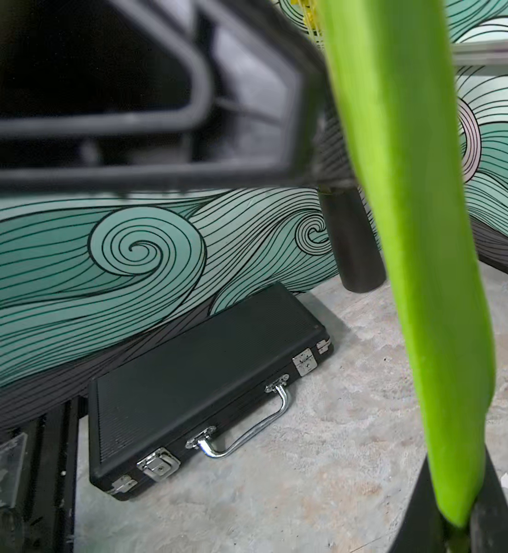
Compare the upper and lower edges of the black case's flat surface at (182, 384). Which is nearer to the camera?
the lower edge
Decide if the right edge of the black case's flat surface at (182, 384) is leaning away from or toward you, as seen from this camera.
toward me
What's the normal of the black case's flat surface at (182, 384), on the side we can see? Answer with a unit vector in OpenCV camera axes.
[-0.39, -0.79, -0.47]
